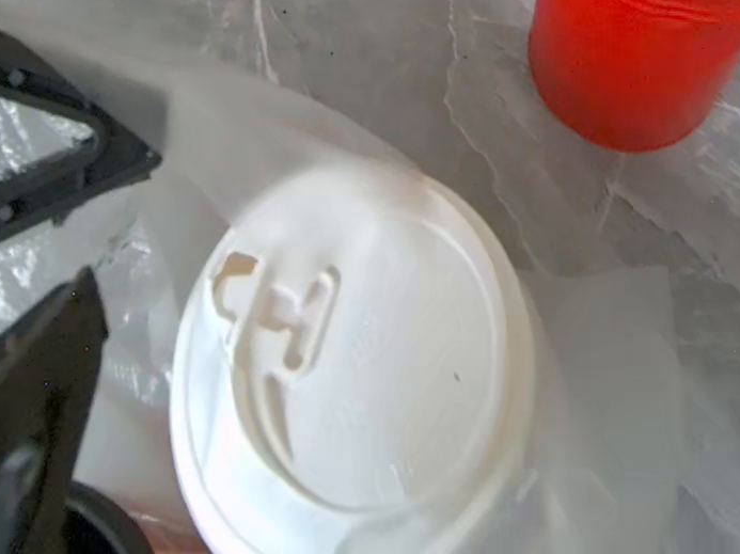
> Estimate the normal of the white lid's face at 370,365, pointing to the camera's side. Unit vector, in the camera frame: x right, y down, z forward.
x=0.01, y=-0.15, z=-0.99
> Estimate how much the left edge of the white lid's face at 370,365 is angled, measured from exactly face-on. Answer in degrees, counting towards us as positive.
1
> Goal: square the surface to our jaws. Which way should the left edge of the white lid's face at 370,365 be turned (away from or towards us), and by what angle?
Turn it 6° away from us.
